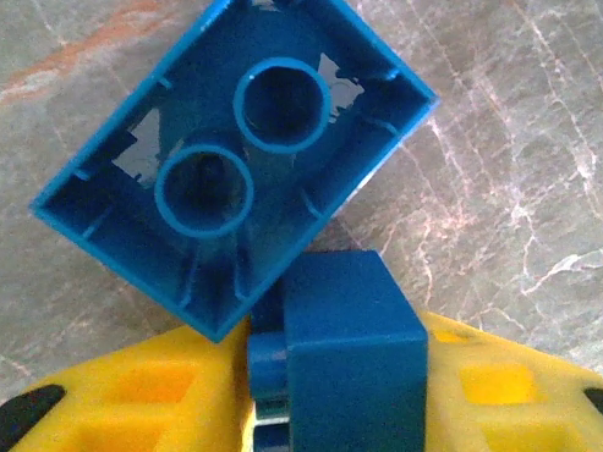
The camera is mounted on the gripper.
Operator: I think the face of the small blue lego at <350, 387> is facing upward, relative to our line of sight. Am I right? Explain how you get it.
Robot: Normal (right, down, forward): [0.06, 0.28, -0.96]
Result: No
